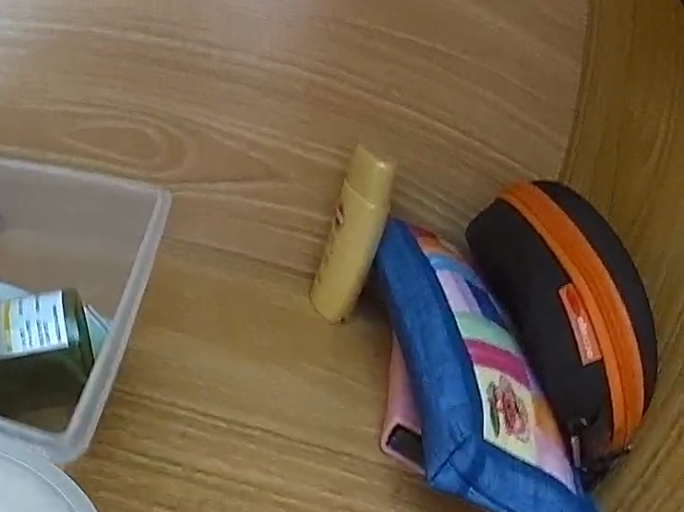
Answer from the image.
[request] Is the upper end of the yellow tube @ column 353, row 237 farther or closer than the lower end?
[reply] closer
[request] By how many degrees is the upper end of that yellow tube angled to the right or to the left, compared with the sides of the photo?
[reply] 17° right
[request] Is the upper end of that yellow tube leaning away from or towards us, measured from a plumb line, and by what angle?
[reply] 1° towards
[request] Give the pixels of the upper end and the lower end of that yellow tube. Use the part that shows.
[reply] column 376, row 152 and column 325, row 321
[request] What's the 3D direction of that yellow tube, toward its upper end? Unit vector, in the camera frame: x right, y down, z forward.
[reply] (0.33, -0.87, -0.38)
